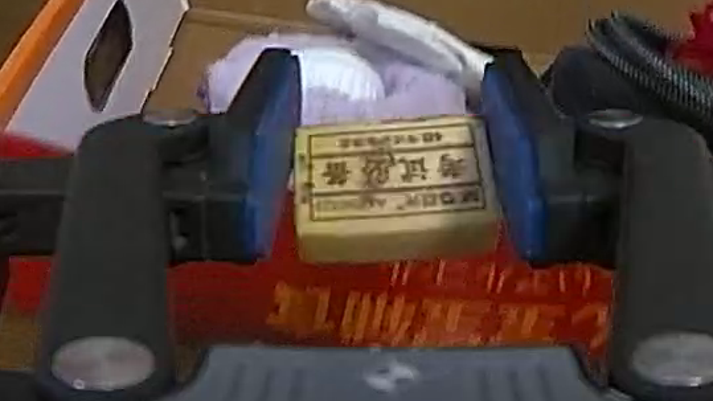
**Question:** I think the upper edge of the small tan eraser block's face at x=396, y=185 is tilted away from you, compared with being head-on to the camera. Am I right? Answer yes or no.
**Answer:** Yes.

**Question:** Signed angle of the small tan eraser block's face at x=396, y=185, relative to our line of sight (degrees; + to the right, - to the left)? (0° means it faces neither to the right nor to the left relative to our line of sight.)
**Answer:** -7

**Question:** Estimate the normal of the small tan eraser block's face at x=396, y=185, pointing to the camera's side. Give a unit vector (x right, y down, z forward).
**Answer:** x=-0.13, y=-0.49, z=-0.86

